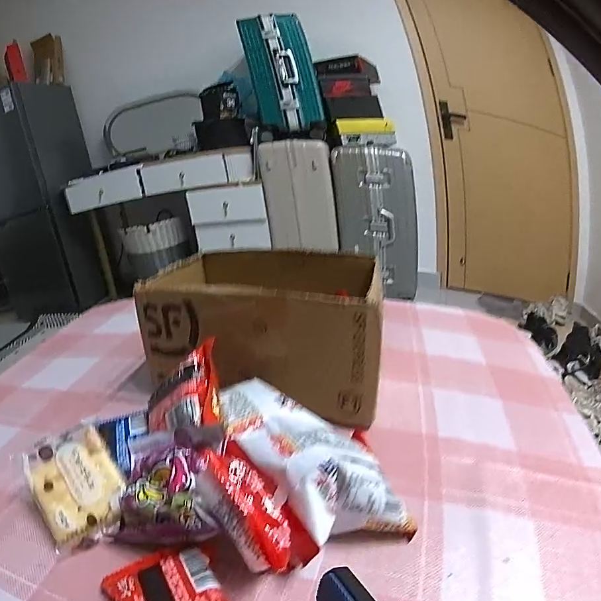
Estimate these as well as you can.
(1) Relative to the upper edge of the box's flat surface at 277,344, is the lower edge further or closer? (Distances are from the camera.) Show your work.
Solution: Normal (right, down, forward): (-0.24, 0.38, -0.89)
Result: further
